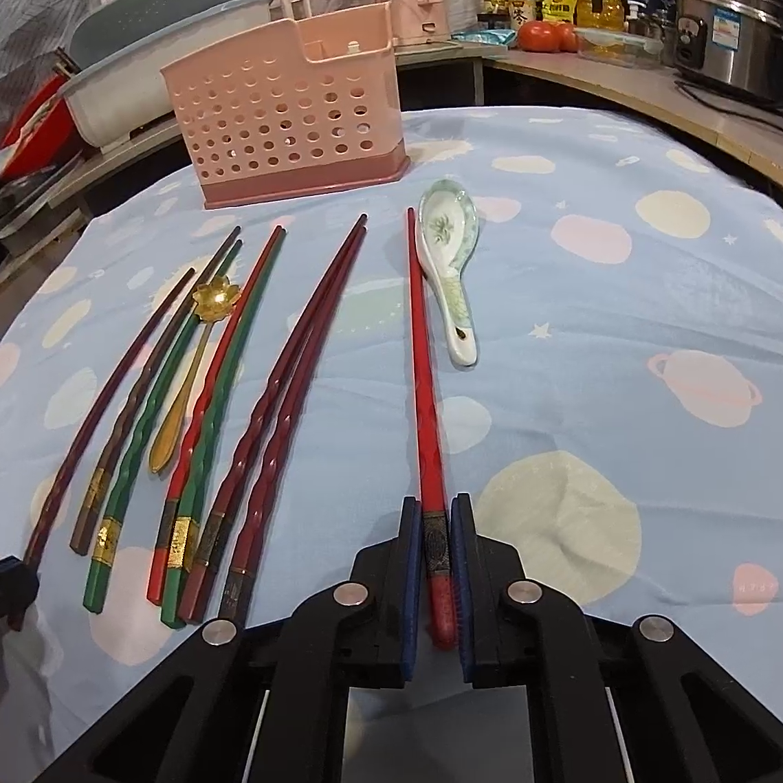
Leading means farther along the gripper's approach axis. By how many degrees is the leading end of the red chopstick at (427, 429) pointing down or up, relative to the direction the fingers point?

up by 36°

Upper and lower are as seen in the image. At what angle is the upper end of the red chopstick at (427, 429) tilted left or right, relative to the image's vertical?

left by 5°

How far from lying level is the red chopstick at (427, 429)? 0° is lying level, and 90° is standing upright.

2°

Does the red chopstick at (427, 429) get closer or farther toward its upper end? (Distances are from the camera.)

farther

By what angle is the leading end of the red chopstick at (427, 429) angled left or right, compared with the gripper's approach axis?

left by 6°

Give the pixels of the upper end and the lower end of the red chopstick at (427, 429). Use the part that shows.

(410, 208) and (446, 649)

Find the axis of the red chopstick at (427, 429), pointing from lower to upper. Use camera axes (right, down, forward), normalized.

(-0.01, -0.75, 0.66)

